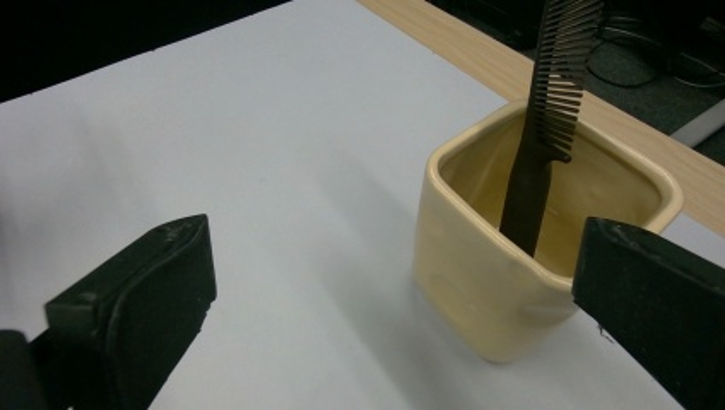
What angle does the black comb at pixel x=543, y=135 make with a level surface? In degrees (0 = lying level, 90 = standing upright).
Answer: 54°.
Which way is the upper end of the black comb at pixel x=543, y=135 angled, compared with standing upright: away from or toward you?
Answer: Away.
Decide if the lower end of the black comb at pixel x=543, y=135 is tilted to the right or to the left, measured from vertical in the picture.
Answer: Left.
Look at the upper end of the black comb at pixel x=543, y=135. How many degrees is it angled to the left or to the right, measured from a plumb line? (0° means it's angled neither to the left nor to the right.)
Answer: 13° left.
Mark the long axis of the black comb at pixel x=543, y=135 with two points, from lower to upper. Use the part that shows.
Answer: x=512, y=251 and x=579, y=0
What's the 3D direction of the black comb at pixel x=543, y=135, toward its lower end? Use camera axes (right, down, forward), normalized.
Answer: [-0.11, 0.94, 0.34]
